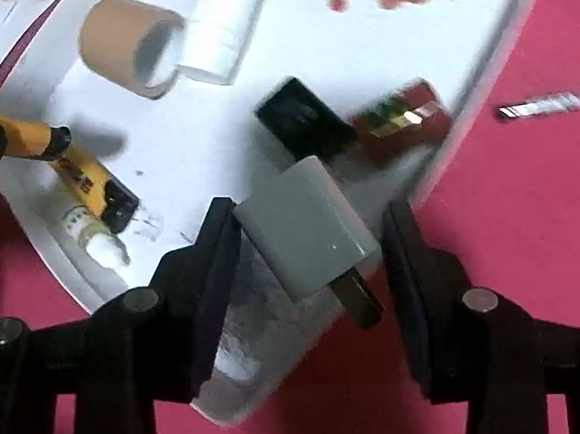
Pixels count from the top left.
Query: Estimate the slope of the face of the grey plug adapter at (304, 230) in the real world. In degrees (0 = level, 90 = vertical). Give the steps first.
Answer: Normal (right, down, forward): [-0.24, -0.05, -0.97]
Up: [-0.29, -0.14, -0.95]
Result: 6 degrees
